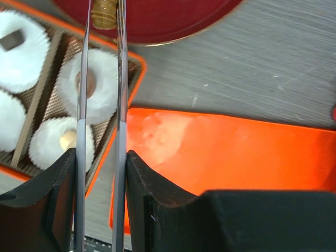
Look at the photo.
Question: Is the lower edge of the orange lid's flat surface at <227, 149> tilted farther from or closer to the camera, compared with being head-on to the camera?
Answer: farther

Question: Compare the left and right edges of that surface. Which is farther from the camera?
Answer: right

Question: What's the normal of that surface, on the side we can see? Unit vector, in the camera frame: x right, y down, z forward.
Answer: x=0.17, y=0.26, z=-0.95

